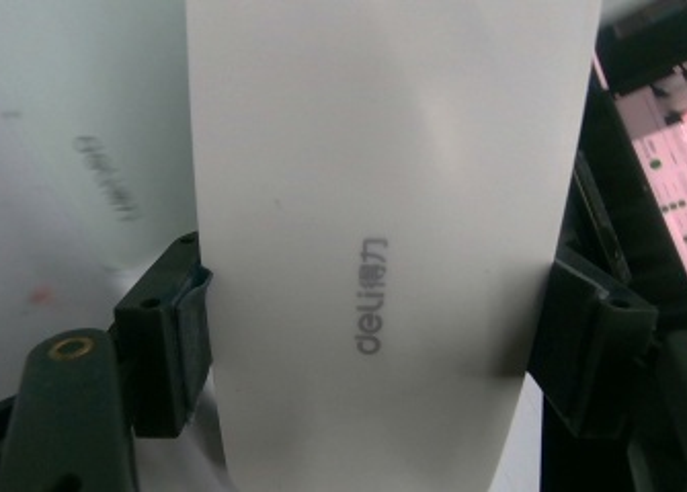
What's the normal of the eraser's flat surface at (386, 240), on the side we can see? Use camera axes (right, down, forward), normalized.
x=-0.01, y=0.27, z=-0.96
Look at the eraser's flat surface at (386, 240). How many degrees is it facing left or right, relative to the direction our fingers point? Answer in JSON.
{"direction": "left", "degrees": 3}
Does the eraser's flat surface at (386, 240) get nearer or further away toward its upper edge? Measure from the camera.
nearer
